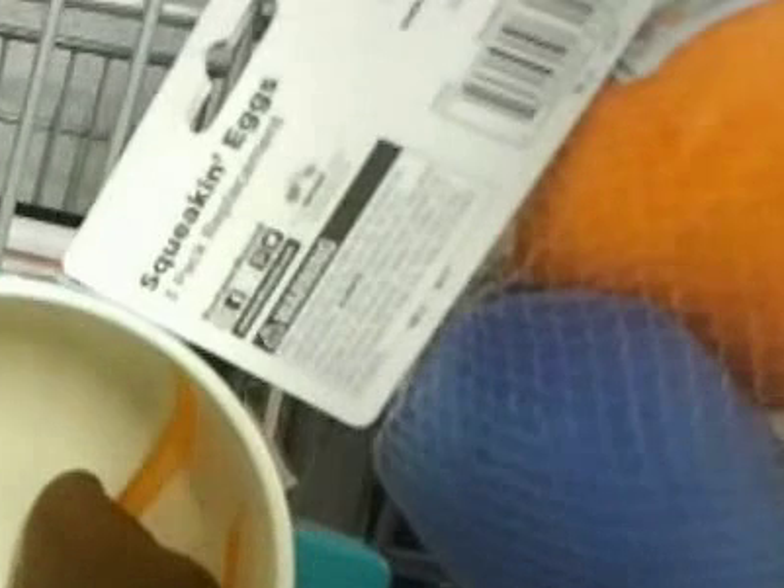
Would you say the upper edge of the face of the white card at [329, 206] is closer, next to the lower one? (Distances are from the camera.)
no
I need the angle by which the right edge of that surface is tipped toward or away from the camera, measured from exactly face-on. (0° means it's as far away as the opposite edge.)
12° toward
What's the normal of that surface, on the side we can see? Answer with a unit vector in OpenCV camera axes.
x=-0.17, y=-0.19, z=-0.97
